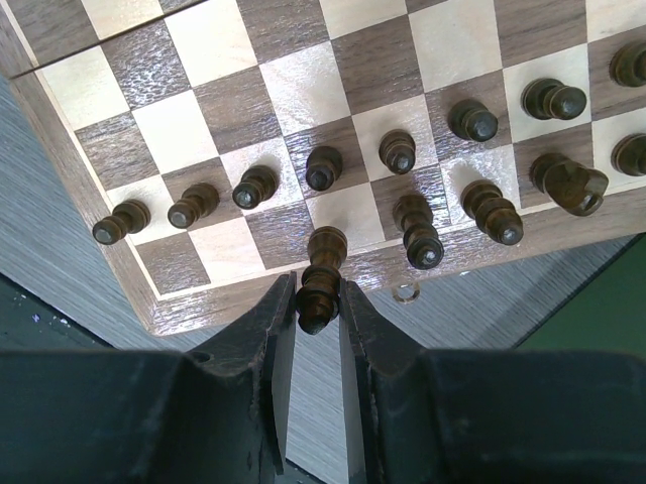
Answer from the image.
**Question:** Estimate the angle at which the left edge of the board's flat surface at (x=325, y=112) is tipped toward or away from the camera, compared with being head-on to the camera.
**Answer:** away from the camera by 5°

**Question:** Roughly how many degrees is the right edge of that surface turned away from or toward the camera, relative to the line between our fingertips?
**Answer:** toward the camera by 5°

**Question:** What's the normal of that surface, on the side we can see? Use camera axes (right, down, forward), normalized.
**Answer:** (-0.10, 0.41, -0.91)

